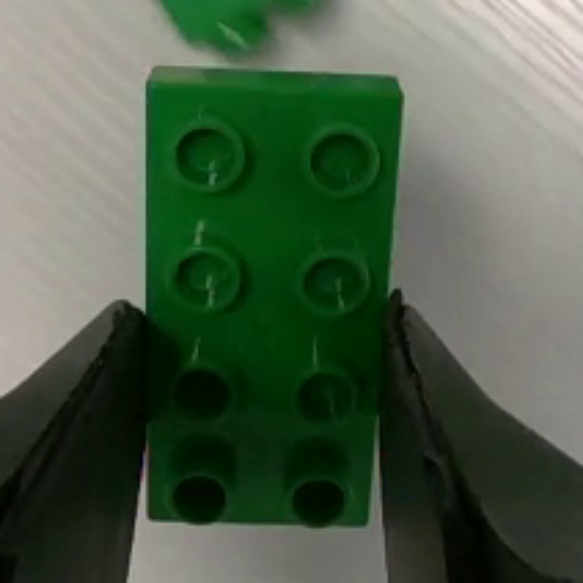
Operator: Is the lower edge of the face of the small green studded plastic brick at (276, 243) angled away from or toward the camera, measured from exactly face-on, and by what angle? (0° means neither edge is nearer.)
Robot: Away by 16 degrees.
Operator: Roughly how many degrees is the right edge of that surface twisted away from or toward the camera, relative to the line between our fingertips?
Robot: Away by 1 degree.
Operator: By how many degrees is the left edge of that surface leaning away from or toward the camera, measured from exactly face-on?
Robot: Away by 1 degree.
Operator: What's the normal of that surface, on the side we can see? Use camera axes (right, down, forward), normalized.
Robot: [0.00, 0.32, -0.95]
